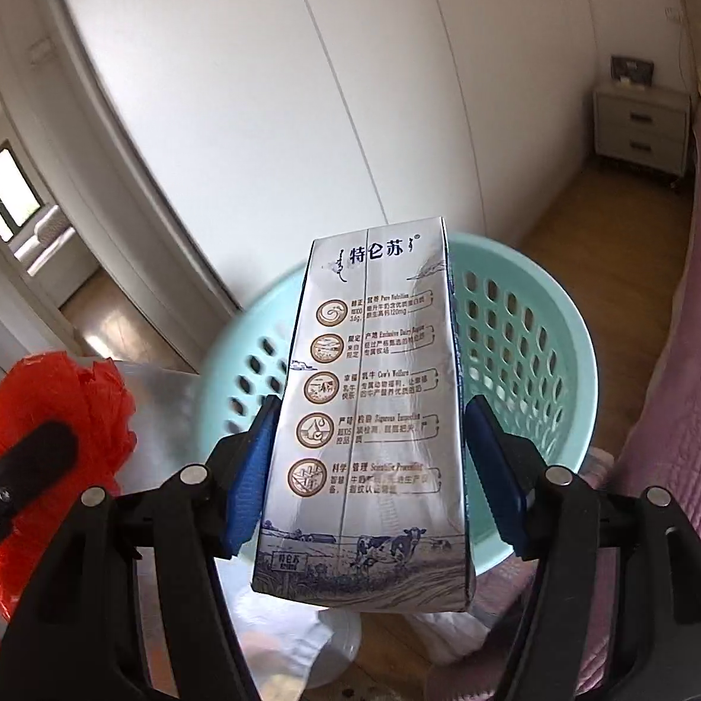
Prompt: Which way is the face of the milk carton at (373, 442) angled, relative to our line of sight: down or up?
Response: Up.

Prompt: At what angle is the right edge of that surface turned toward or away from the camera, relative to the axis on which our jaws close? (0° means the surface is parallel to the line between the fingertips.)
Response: Toward by 13°.

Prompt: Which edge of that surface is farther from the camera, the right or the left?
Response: Left.

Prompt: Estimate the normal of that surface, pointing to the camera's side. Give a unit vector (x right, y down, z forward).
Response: (-0.29, -0.55, -0.79)

